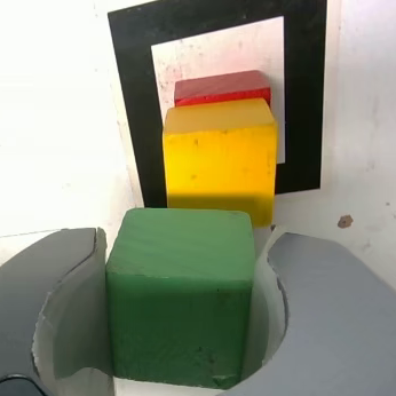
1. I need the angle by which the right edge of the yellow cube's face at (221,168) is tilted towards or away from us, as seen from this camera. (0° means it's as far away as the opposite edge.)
2° away
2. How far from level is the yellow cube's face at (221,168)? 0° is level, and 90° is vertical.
4°
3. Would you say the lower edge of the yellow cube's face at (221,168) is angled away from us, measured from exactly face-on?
yes
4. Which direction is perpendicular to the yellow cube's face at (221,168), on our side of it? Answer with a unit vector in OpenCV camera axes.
(-0.01, 0.36, -0.93)
